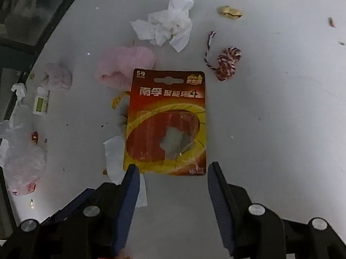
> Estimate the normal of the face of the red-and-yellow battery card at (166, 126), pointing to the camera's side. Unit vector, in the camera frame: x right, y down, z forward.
(0.03, -0.26, -0.96)
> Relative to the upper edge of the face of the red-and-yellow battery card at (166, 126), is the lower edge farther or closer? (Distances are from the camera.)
closer
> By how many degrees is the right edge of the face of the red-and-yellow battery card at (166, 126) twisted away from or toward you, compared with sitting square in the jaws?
2° away
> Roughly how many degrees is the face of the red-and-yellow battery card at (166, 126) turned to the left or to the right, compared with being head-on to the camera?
0°
